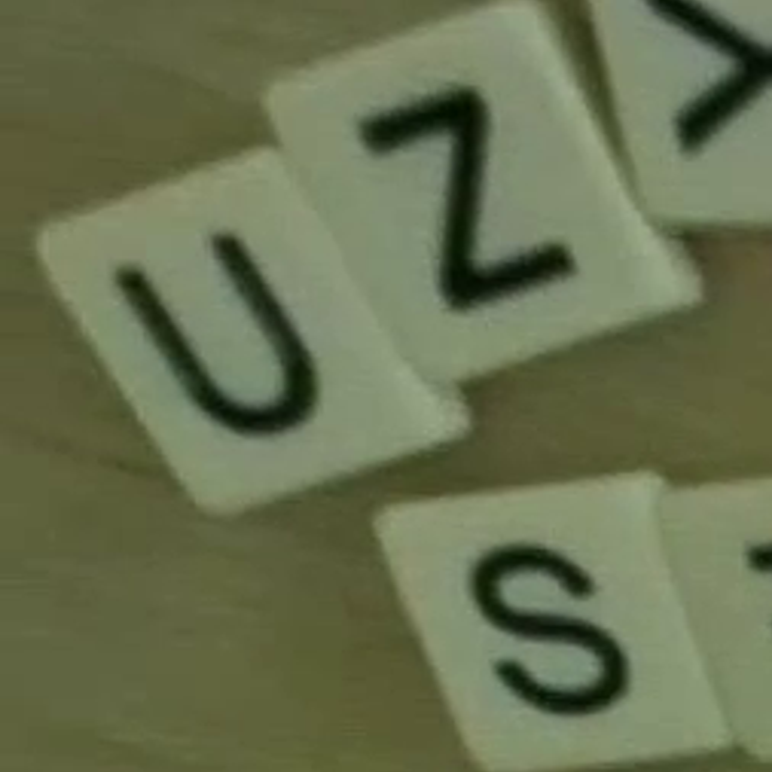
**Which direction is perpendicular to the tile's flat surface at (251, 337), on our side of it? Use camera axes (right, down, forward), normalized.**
x=-0.53, y=0.19, z=-0.83

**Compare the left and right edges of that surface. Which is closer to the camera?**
The right edge.

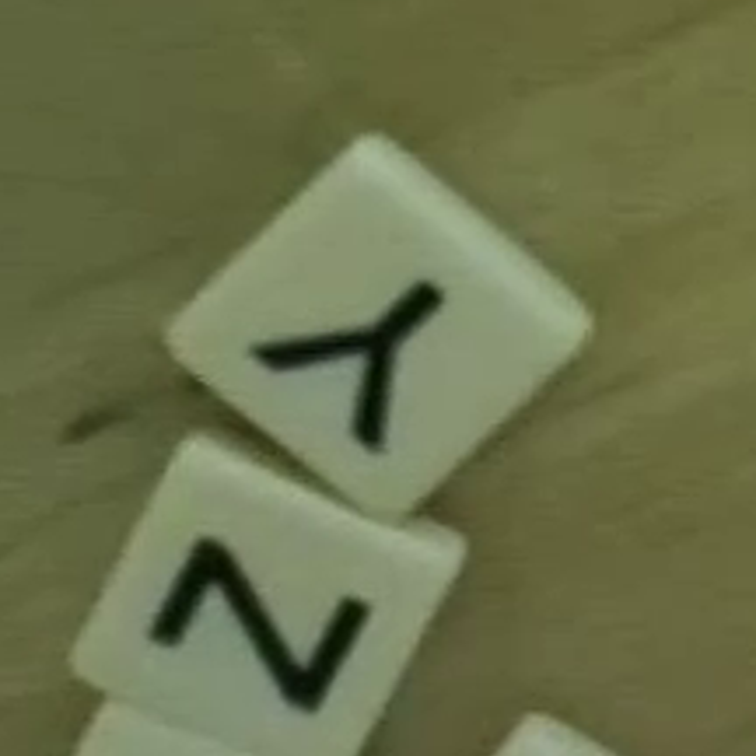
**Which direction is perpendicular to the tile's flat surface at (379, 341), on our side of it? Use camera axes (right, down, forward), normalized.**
x=-0.23, y=0.36, z=-0.91

